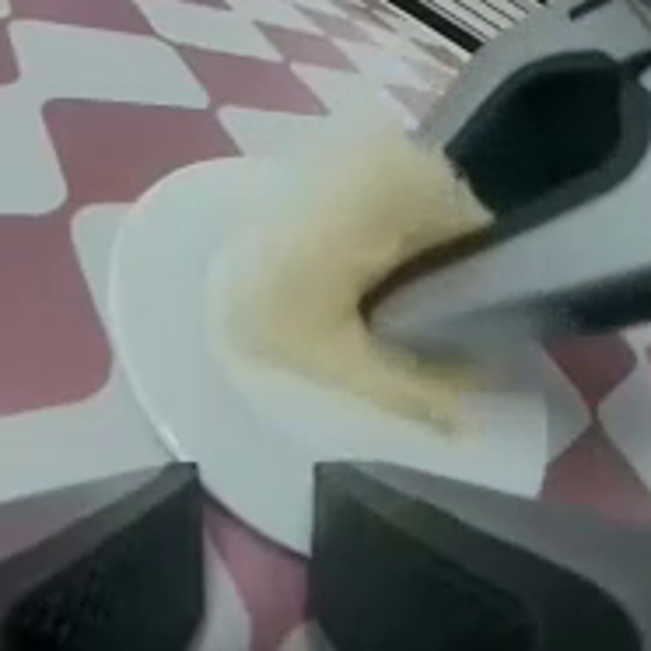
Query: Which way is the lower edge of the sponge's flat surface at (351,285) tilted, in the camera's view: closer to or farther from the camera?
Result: Farther
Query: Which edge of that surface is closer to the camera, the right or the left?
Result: Left
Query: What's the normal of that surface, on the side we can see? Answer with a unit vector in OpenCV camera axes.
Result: (0.19, 0.48, -0.86)
